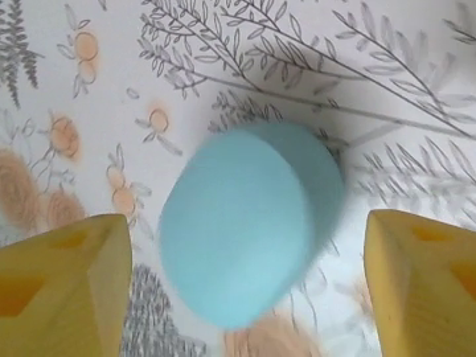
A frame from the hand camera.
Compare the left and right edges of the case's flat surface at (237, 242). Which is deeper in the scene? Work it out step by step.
Normal (right, down, forward): x=-0.54, y=0.34, z=-0.76
Result: the left edge
